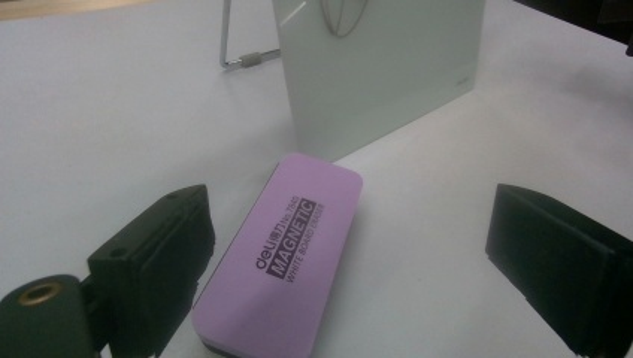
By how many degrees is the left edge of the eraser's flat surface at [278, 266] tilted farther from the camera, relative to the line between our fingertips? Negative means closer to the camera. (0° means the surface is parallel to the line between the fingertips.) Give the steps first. Normal (right, down, forward): (0.13, -0.66, -0.74)
Line between the fingertips: (1.00, 0.00, 0.00)
Result: -8
